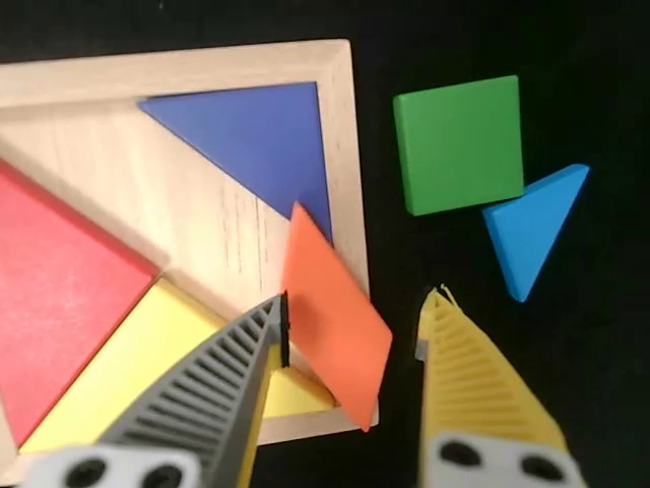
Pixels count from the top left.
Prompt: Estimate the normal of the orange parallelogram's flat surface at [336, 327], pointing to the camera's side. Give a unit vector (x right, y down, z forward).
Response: (0.15, 0.21, -0.97)

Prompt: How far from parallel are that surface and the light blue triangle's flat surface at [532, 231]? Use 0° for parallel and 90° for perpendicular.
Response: 3°

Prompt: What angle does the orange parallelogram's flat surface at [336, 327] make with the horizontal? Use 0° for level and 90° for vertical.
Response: 2°

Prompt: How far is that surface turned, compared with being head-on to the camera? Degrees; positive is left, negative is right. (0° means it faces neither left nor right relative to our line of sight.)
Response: -11

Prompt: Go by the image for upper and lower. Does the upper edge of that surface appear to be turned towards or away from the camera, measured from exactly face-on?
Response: Towards

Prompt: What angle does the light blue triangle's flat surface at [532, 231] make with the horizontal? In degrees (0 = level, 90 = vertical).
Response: 2°

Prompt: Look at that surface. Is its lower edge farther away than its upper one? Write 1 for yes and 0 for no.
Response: 1

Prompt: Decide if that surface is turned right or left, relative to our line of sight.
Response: Right

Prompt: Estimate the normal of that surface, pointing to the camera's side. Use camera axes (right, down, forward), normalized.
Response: (0.14, 0.26, -0.96)

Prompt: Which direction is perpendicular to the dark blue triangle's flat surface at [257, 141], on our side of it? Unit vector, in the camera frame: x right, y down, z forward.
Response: (0.08, 0.30, -0.95)

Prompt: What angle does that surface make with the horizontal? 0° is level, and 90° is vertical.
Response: 6°

